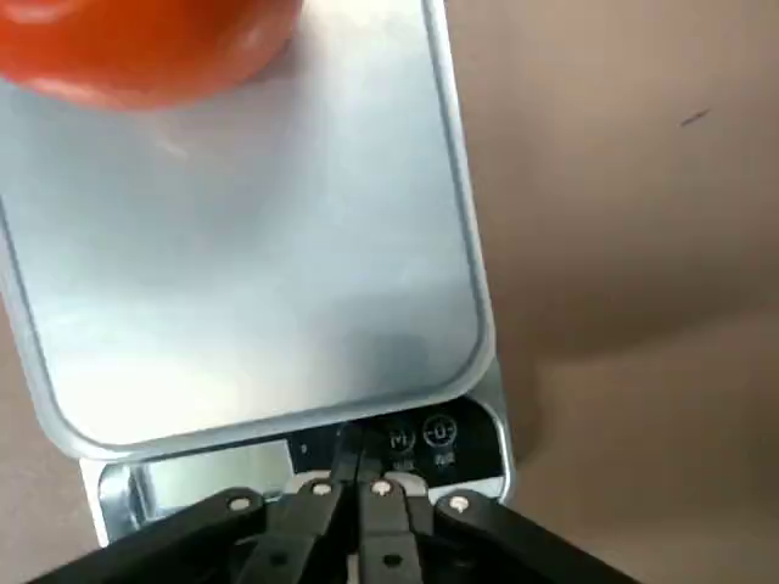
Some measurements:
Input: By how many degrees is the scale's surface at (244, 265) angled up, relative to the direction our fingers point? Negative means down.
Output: 3
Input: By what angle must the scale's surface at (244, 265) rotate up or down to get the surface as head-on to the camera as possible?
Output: 0 degrees.
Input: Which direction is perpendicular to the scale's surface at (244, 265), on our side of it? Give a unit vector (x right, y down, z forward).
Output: x=0.03, y=0.06, z=-1.00
